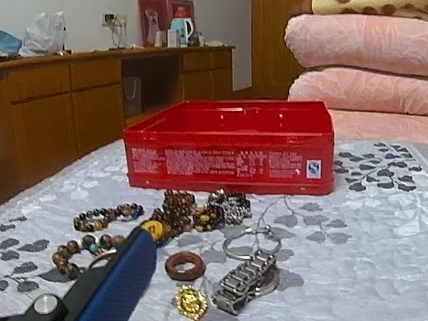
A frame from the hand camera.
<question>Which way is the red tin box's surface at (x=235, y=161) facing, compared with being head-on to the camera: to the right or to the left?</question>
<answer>Left</answer>
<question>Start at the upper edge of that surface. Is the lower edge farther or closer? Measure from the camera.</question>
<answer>Farther</answer>
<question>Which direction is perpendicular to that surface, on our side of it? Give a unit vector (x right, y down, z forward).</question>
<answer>[-0.25, 0.30, -0.92]</answer>
